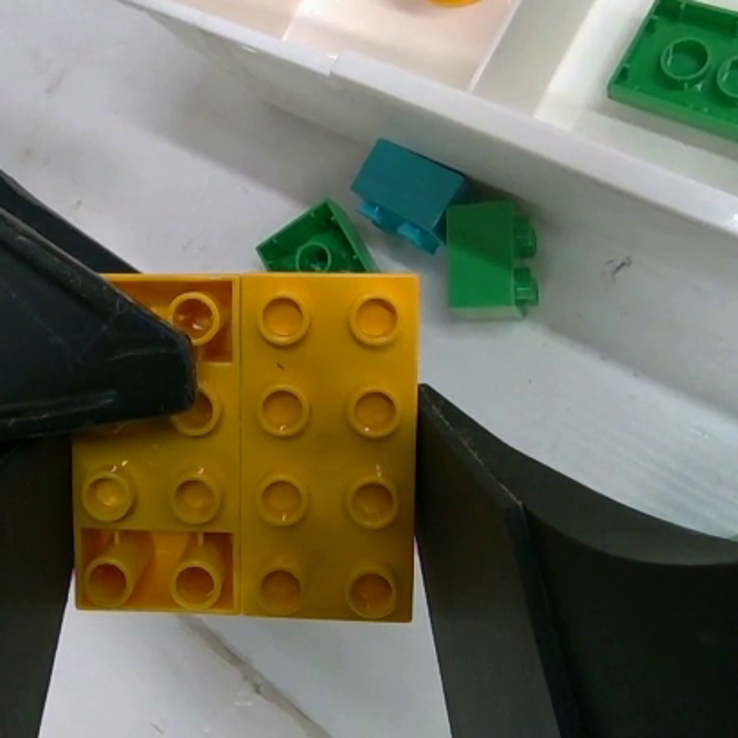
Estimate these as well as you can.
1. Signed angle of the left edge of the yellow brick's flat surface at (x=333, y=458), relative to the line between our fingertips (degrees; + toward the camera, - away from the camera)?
-1
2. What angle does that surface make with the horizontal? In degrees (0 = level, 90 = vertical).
26°
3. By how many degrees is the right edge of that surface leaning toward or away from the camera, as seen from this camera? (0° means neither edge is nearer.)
4° away from the camera
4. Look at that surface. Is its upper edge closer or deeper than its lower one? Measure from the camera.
closer
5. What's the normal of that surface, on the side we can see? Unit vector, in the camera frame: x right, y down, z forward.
[0.11, 0.08, -0.99]
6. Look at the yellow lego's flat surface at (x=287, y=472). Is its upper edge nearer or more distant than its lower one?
nearer
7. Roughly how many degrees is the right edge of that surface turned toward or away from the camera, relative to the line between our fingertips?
2° toward the camera
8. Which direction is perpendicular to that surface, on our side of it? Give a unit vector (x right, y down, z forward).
[0.10, 0.08, -0.99]
